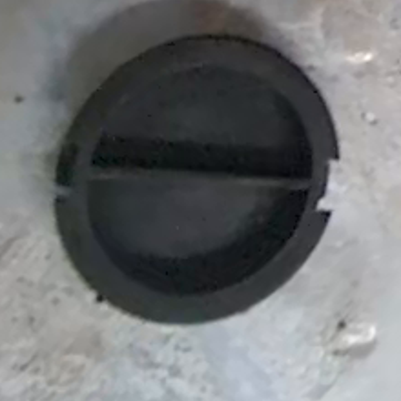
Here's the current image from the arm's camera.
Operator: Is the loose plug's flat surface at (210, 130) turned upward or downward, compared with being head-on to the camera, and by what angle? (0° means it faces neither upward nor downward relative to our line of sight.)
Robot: downward by 8°
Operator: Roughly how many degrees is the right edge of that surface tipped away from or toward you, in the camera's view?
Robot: away from me by 8°
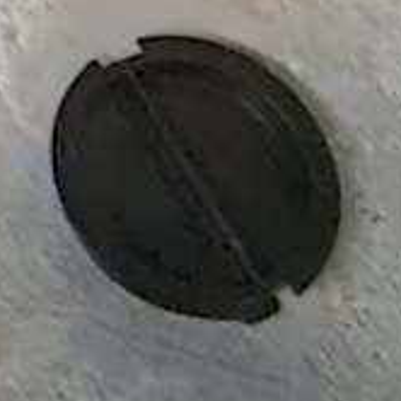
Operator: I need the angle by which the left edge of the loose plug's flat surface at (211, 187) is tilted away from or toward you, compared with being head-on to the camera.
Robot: toward me by 13°
